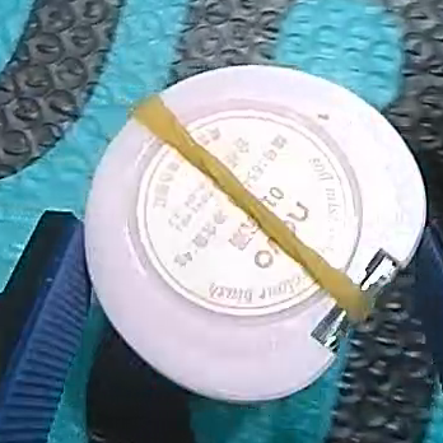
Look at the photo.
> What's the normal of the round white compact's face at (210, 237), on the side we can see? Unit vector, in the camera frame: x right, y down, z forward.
x=0.04, y=-0.19, z=-0.98
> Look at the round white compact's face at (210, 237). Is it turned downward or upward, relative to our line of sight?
Up
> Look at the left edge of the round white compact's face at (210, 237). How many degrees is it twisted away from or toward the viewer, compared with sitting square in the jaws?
Toward by 3 deg
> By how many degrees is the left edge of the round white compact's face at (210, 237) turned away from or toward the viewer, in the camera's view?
Toward by 2 deg
